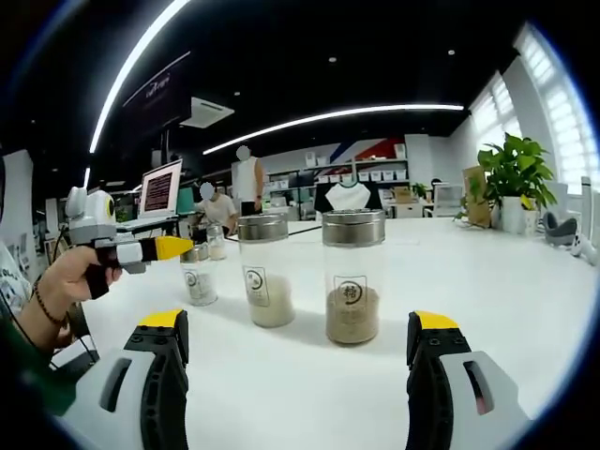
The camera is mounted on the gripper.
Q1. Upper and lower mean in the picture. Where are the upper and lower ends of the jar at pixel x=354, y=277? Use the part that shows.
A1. x=353, y=210 and x=350, y=343

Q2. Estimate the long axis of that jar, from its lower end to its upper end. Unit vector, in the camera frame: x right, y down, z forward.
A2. x=-0.07, y=-0.99, z=-0.13

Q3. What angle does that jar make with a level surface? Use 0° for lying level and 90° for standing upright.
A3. 88°

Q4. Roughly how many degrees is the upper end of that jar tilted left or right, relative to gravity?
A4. 1° right

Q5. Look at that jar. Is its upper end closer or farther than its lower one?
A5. closer

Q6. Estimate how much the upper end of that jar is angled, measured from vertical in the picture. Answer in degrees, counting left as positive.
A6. -1

